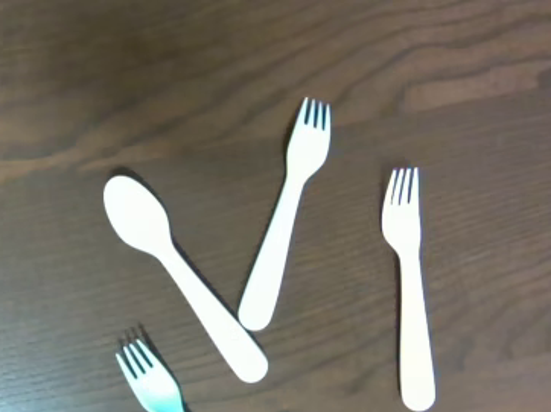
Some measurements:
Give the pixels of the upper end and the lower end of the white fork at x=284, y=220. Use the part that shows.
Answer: x=321, y=101 and x=250, y=330
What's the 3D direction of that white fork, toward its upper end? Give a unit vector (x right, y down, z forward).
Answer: [0.26, -0.93, 0.24]
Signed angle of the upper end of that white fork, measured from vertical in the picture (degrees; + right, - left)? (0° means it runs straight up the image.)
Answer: 17
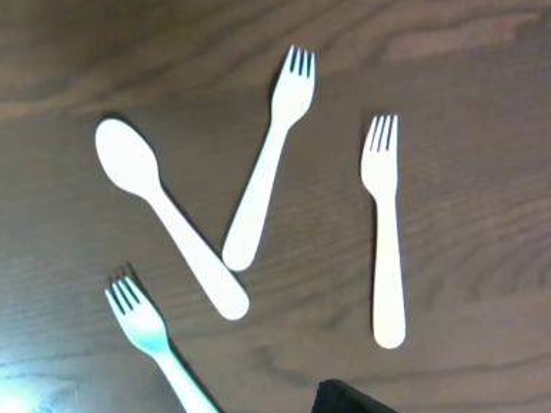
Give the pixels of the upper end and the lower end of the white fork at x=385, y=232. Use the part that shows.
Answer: x=378, y=117 and x=391, y=347
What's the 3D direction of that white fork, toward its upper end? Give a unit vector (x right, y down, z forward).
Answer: [-0.07, -1.00, 0.03]
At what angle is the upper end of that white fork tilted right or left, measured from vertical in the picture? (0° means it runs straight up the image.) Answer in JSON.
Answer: {"direction": "left", "degrees": 3}
